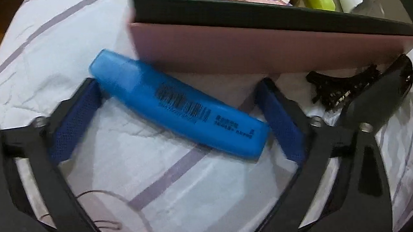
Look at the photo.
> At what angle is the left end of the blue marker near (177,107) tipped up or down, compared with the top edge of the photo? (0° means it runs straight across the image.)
up by 26°
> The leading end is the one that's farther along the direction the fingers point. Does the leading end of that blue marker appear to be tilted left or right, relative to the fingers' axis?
left
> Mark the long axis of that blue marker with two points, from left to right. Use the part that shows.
(93,59) and (265,143)
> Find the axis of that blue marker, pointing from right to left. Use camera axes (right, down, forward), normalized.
(-0.90, -0.42, -0.10)
